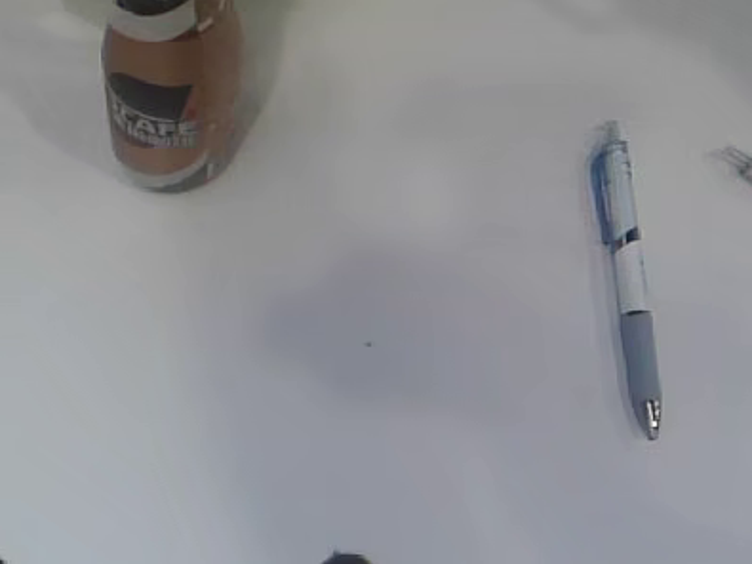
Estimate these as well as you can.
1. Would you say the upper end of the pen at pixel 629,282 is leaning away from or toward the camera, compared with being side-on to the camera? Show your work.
Ends: upper 606,123; lower 652,439
Axis, lower to upper (right, down, forward): x=-0.07, y=-0.93, z=0.36
Result: away
